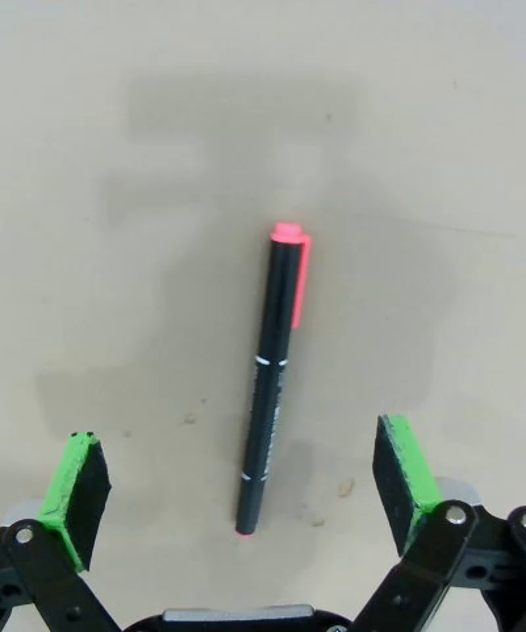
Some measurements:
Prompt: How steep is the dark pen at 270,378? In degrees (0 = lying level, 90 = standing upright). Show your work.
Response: Ends: lower 243,534; upper 293,222
Axis, upper to lower (right, down, forward): (-0.13, 0.94, 0.33)
Up: (0.14, 0.31, -0.94)
Result: 2°

